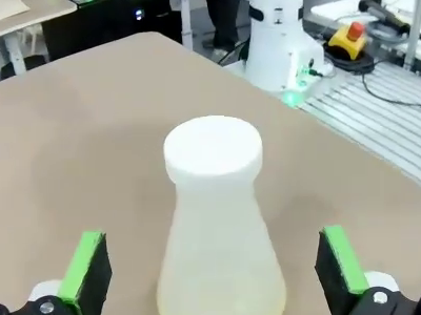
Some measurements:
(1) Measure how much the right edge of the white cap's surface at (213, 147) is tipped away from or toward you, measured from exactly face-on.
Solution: 4° toward me
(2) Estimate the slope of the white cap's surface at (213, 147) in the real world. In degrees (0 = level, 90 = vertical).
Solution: 1°
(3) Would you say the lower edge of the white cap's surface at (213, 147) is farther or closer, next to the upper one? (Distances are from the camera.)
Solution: closer
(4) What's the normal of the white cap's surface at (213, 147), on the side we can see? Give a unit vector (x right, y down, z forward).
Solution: [-0.04, -0.77, -0.64]
